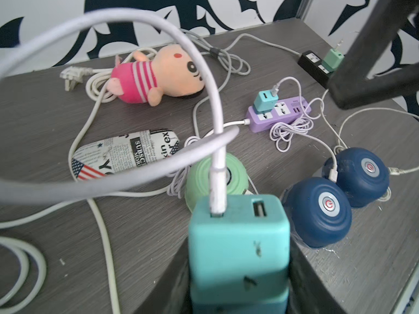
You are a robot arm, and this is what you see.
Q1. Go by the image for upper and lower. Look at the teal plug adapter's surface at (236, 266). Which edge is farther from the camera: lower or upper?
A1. Lower

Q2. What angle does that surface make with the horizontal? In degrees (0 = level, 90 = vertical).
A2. 42 degrees

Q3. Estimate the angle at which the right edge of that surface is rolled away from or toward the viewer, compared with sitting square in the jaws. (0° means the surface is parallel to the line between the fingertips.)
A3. Away by 1 degree

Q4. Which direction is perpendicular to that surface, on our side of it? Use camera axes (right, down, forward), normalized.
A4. [-0.13, 0.22, -0.97]

